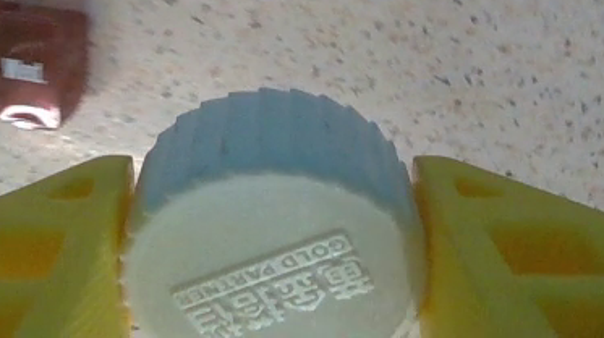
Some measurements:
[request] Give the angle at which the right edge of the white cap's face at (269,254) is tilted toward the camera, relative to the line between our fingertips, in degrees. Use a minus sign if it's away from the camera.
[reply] 1
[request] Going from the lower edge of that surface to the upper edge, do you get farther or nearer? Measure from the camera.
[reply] nearer
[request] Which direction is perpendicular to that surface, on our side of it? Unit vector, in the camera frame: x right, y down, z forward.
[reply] [0.03, 0.60, -0.80]
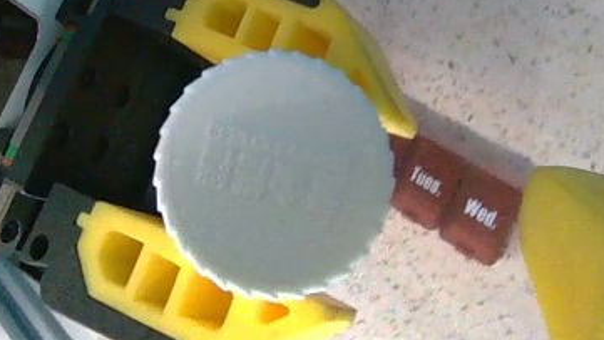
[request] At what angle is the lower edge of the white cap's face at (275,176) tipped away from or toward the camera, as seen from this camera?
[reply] 0°
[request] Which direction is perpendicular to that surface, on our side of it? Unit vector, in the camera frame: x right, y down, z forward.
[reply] [0.04, 0.00, -1.00]
